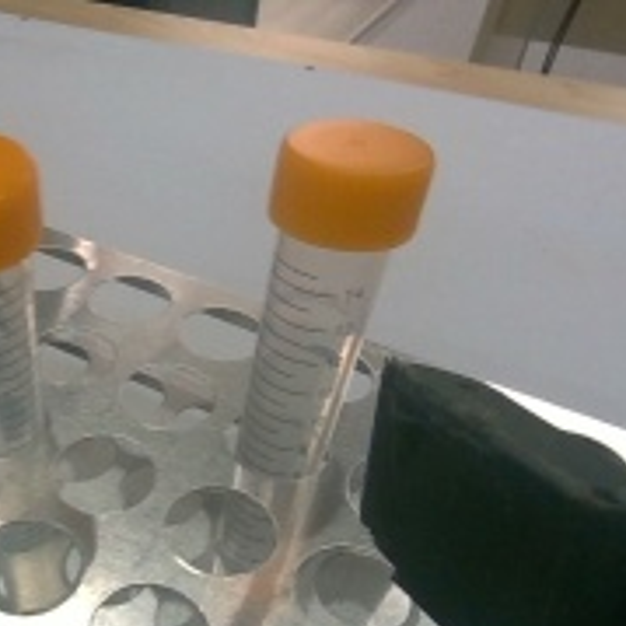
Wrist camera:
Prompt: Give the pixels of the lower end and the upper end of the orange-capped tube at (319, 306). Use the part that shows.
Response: (271, 473) and (371, 121)

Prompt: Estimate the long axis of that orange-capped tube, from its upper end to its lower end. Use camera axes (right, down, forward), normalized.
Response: x=-0.19, y=0.78, z=0.60

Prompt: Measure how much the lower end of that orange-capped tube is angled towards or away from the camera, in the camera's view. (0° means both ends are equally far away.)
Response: Away by 38 deg.

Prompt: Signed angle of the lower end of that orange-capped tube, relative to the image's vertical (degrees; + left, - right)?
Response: 16

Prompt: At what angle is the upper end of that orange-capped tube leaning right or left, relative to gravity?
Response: Right by 1 deg.

